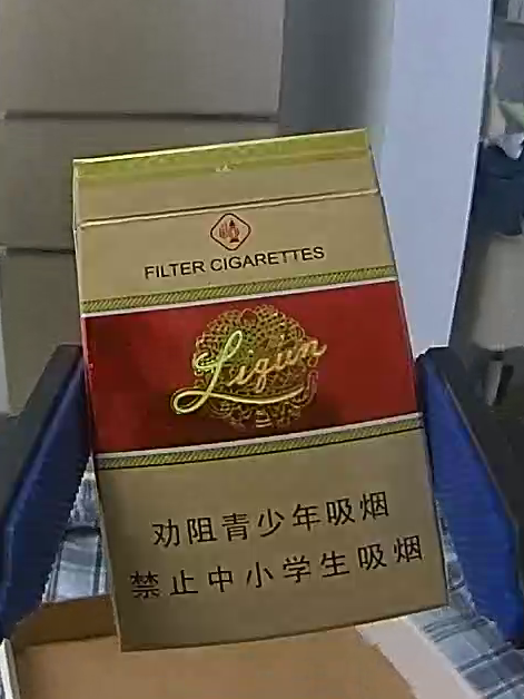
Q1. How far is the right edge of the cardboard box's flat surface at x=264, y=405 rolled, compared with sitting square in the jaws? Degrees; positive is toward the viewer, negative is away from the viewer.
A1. -1

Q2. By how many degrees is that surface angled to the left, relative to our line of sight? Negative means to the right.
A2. -3

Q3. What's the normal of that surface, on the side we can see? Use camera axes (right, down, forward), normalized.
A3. x=0.04, y=-0.19, z=-0.98

